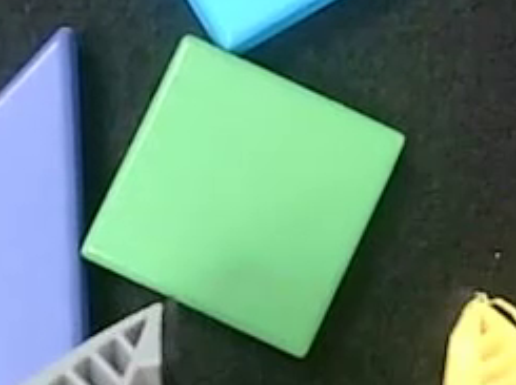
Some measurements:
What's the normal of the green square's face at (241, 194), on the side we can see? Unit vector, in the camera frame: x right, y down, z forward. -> [0.03, -0.08, -1.00]
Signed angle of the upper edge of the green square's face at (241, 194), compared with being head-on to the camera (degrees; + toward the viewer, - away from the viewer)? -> -4
